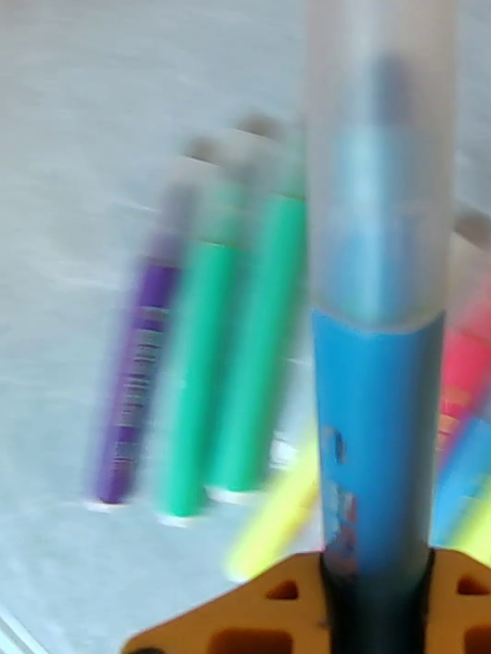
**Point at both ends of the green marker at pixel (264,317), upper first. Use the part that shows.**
(302,132) and (233,502)

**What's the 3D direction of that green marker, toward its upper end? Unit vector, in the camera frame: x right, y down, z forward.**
(0.19, -0.98, -0.12)

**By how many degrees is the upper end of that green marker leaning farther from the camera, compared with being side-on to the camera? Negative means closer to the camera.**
-6

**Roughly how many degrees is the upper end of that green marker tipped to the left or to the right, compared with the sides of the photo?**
11° right

